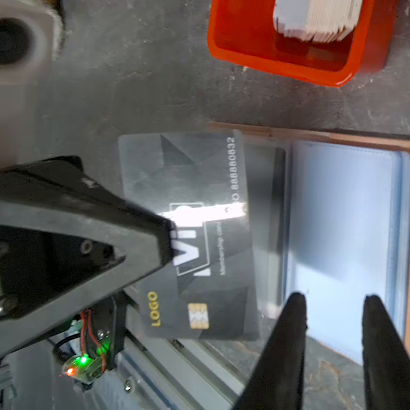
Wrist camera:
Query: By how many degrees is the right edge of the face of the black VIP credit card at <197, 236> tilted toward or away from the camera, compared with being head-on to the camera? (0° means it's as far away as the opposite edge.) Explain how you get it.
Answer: Normal (right, down, forward): (-0.48, 0.31, -0.82)
Result: toward the camera by 31°
